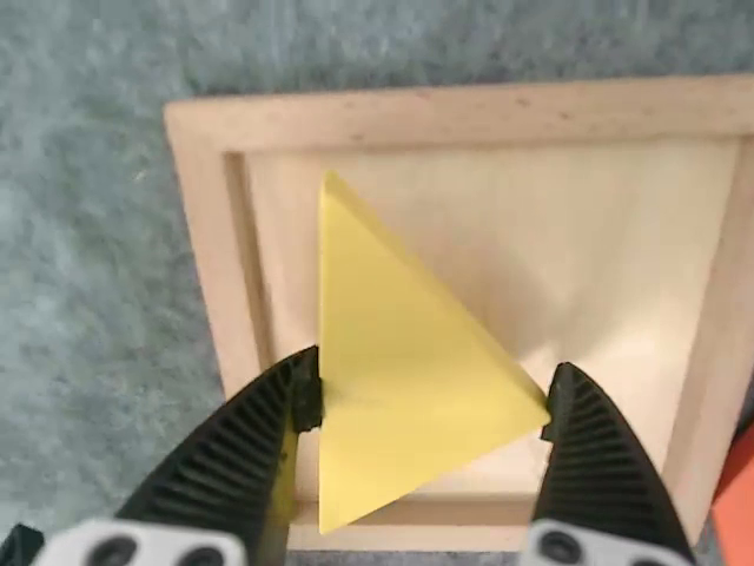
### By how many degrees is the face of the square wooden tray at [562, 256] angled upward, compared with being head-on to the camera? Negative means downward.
-23

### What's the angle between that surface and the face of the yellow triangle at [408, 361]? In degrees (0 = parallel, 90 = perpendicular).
4°.

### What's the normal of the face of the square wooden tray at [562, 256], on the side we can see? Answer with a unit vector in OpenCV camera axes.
[-0.05, 0.42, -0.91]

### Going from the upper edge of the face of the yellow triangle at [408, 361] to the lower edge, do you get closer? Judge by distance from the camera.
No.

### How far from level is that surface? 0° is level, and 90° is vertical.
3°.

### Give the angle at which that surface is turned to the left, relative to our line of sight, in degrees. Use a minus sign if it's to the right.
4

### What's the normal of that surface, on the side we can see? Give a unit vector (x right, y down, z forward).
[-0.11, 0.42, -0.90]

